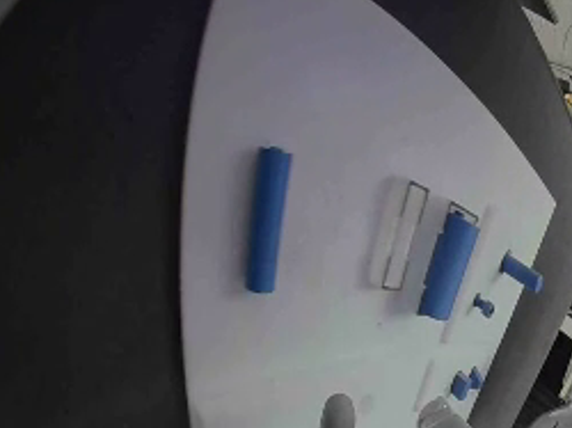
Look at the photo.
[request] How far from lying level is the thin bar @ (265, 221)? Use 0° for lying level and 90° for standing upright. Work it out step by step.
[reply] Ends: upper (274, 146); lower (260, 294)
Axis, lower to upper (right, down, forward): [0.12, -0.98, -0.14]
Up: [0.47, 0.17, -0.87]
Result: 1 degree.
